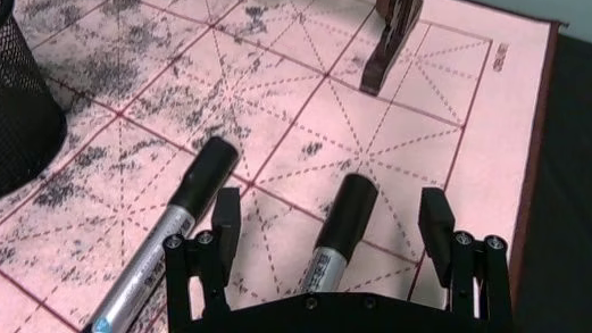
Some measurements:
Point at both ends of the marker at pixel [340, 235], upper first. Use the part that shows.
[364, 176] and [314, 299]
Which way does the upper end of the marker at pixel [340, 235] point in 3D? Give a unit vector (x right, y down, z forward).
[0.43, -0.78, 0.46]
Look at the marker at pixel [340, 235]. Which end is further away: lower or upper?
upper
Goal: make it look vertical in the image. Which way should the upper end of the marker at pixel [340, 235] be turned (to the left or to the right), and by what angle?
turn it 22 degrees left
